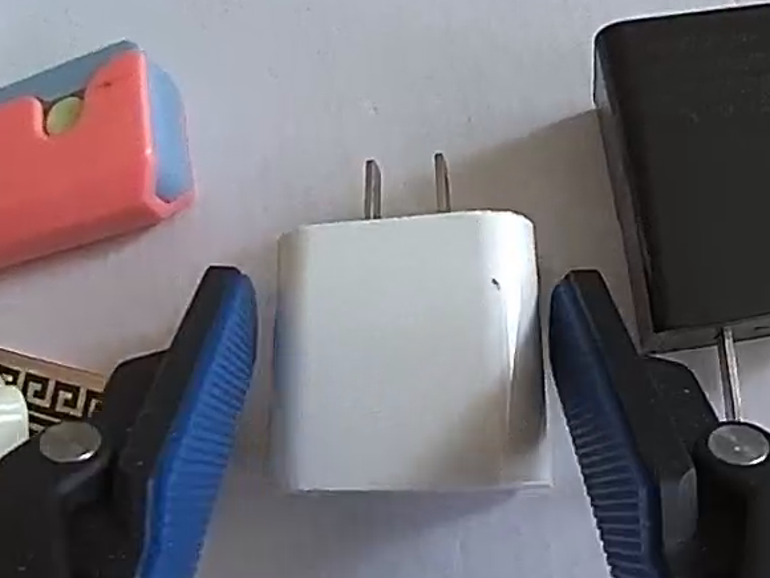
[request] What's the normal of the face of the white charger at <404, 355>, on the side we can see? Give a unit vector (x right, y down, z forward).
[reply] (-0.15, -0.20, -0.97)
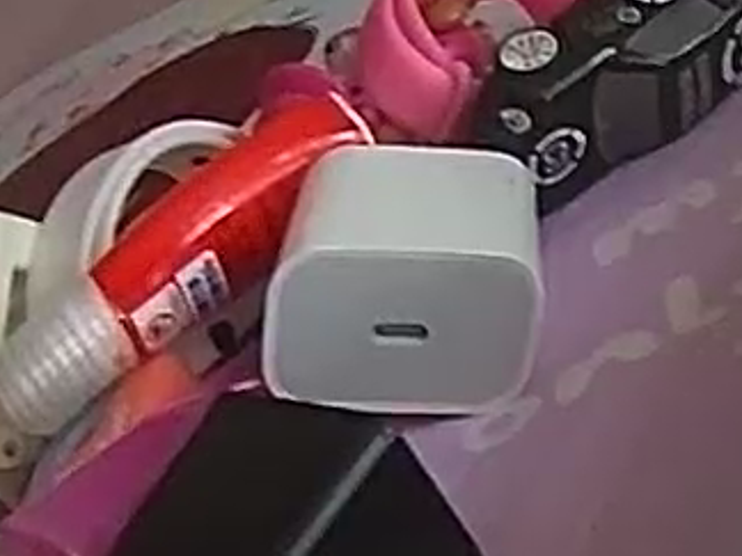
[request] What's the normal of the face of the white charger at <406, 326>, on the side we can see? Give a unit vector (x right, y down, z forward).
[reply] (-0.09, 0.38, -0.92)
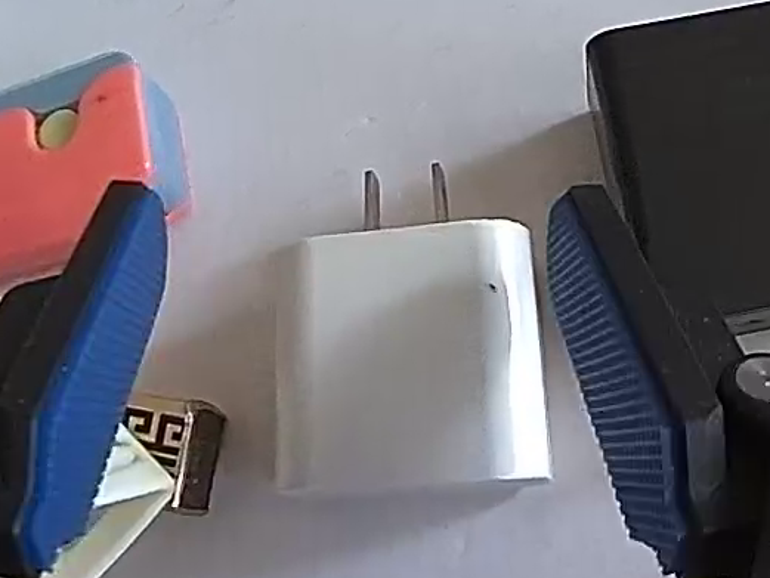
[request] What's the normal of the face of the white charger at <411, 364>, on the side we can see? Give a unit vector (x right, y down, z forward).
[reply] (-0.20, -0.23, -0.95)
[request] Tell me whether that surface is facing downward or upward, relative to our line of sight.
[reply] Upward.
